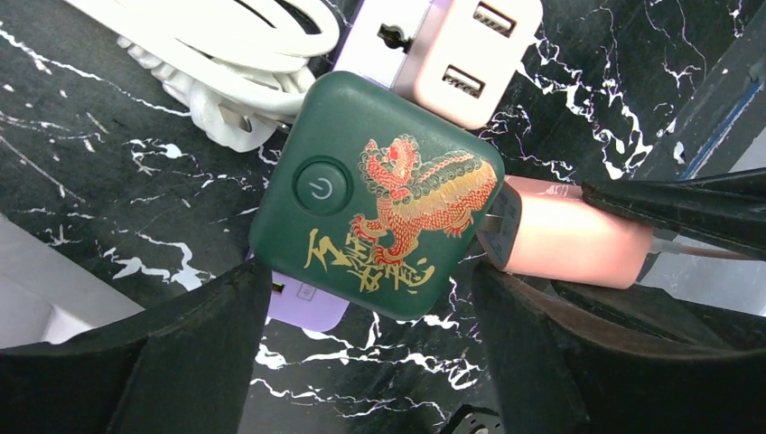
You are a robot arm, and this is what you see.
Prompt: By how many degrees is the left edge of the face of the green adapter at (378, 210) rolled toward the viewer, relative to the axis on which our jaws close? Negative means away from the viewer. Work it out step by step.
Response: Normal (right, down, forward): x=0.06, y=0.28, z=-0.96
Line between the fingertips: x=1.00, y=0.00, z=0.02
Result: 3

